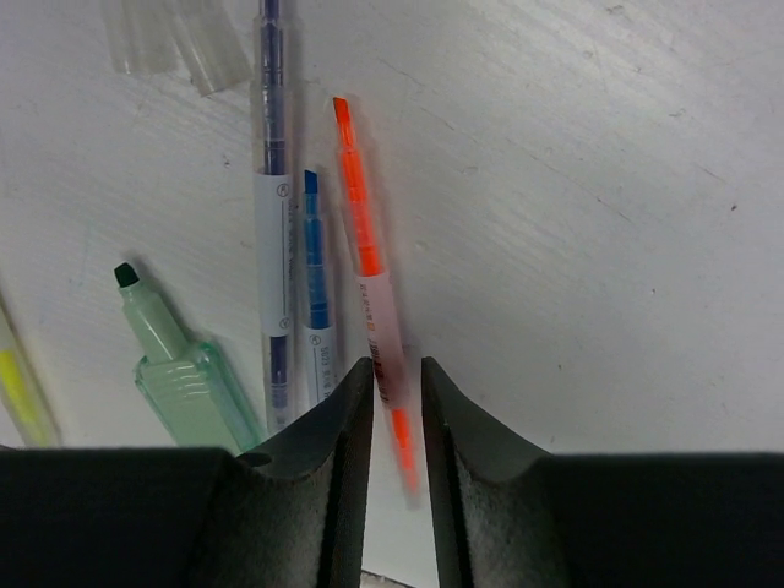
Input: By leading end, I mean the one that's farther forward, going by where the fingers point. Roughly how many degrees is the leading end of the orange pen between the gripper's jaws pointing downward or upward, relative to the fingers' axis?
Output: 67° up
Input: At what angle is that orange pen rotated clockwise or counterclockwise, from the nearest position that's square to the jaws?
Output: 9° CCW
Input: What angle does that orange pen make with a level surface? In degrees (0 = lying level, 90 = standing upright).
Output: 2°
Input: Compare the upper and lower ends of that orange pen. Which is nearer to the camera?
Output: upper
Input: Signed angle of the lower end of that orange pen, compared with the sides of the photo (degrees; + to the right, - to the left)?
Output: 11
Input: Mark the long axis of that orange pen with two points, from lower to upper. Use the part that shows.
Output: (414, 493) and (338, 98)
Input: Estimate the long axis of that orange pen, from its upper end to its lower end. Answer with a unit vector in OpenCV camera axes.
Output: (0.15, 0.89, 0.43)
